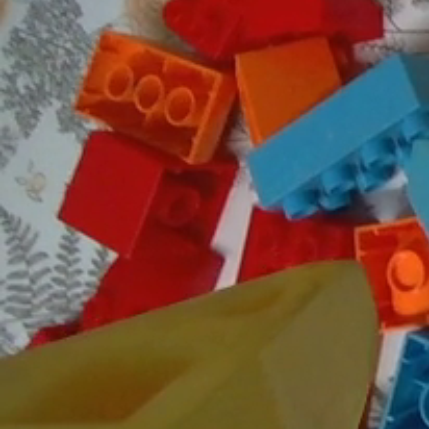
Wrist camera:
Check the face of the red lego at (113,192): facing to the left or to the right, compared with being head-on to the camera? left
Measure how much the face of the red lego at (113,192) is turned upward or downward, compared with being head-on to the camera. 0°
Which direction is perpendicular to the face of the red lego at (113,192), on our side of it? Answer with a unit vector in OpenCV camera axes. x=-0.73, y=0.03, z=-0.68
